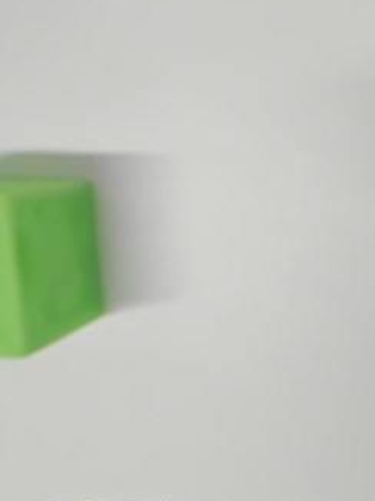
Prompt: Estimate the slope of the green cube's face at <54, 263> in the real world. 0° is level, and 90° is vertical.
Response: 87°.

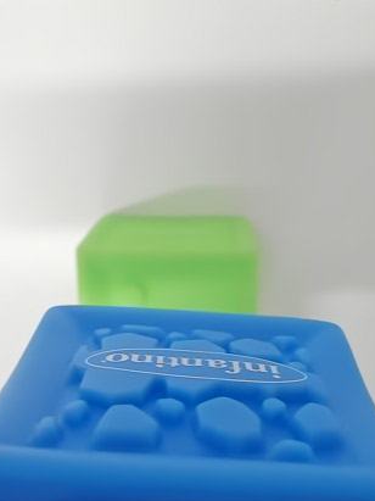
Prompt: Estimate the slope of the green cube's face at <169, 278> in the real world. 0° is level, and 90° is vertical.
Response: 3°.

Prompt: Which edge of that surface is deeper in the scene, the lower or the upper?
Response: Lower.

